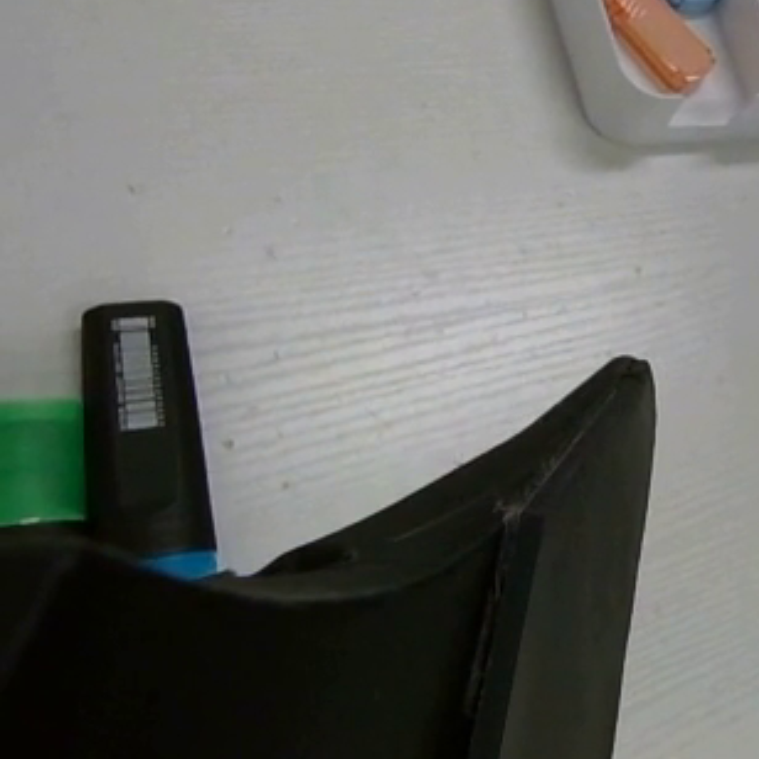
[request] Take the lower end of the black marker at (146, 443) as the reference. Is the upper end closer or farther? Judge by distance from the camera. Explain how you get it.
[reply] Ends: upper (124, 302); lower (168, 585)
Axis, lower to upper (right, down, forward): [-0.22, -0.92, 0.32]
Result: Farther
